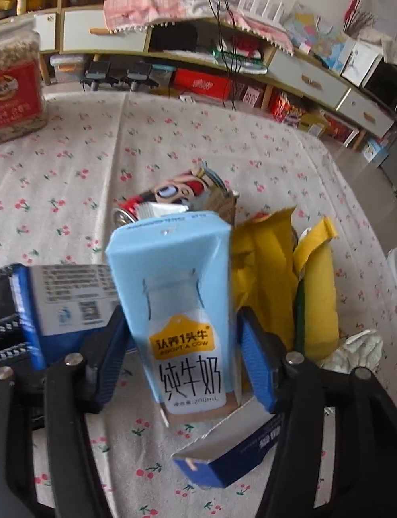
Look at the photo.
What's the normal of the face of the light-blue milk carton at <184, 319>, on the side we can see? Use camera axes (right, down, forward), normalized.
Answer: (0.14, 0.33, -0.93)
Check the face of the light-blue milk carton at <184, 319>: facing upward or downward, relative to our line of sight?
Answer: down
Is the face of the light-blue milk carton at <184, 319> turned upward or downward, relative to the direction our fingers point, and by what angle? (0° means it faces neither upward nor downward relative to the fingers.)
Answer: down by 2 degrees
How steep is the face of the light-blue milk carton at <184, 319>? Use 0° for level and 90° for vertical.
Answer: 47 degrees
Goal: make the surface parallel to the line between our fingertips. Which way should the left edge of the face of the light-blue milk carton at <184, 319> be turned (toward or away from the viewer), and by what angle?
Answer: turn it away from the viewer by 4 degrees
